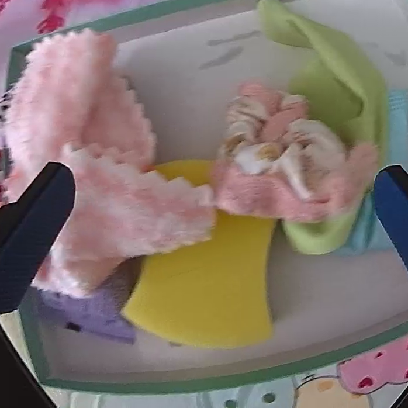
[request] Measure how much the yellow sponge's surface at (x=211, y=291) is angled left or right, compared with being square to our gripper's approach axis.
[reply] Left by 7°.
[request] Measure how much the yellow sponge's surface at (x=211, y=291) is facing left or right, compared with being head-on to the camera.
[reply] Left by 7°.
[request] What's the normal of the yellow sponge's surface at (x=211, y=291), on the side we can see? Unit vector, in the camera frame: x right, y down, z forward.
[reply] (-0.14, -0.02, -0.99)
